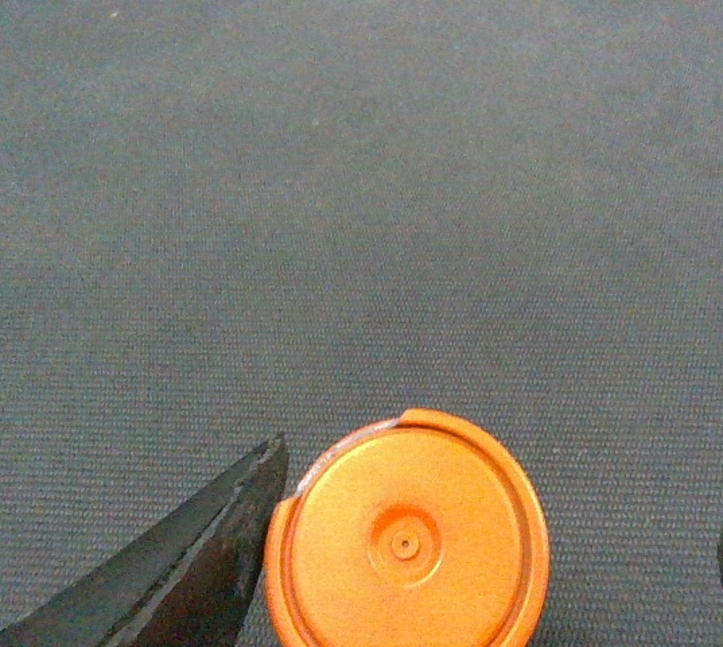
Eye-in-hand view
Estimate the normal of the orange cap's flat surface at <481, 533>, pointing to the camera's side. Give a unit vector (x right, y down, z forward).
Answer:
[-0.13, -0.48, -0.87]
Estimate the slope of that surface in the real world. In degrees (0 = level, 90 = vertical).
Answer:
6 degrees.
